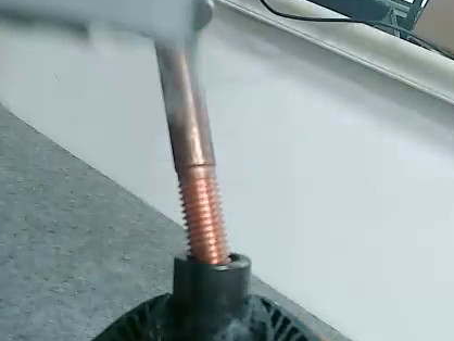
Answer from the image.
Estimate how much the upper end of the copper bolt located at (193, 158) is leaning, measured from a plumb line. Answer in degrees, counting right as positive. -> -34
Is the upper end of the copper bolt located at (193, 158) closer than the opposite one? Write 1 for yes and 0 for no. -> 0
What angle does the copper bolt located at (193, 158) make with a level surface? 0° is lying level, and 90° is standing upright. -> 50°
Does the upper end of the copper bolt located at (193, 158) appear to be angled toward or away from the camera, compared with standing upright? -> Away from the camera
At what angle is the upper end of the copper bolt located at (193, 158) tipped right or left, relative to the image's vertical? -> 9° left
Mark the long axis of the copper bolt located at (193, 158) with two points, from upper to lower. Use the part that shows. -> (174, 43) and (211, 265)
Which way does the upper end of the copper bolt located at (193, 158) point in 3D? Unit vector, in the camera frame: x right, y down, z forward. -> [-0.16, -0.98, 0.14]
